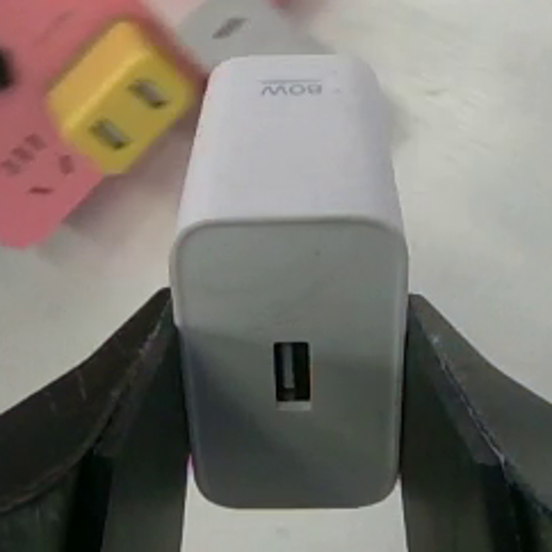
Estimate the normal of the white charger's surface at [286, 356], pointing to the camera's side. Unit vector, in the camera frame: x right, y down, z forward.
[-0.03, 0.49, -0.87]
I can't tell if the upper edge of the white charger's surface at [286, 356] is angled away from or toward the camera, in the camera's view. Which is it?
Toward the camera
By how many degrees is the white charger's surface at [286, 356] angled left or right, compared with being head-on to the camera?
Left by 1°
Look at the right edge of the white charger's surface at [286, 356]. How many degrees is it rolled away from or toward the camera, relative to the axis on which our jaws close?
0°
